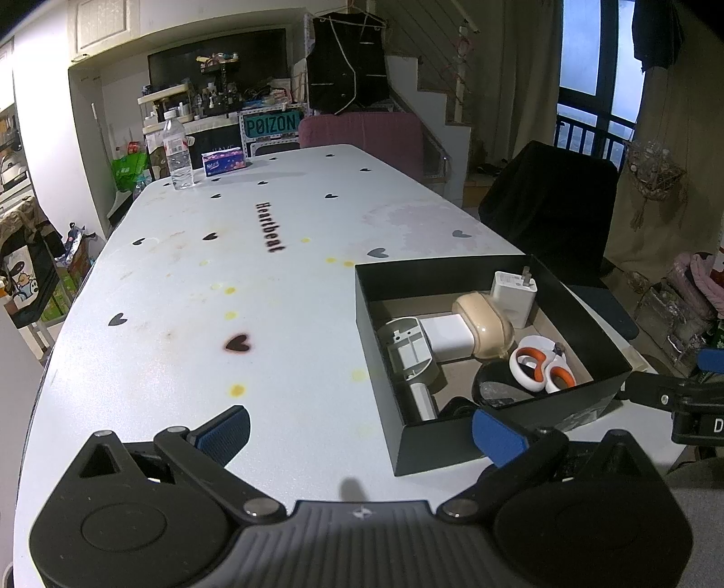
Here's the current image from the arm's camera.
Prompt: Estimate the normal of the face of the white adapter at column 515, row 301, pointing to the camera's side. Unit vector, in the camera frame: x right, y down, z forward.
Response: x=-0.24, y=0.53, z=-0.81

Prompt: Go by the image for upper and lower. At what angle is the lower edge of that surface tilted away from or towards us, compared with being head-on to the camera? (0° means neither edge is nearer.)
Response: away from us by 34°

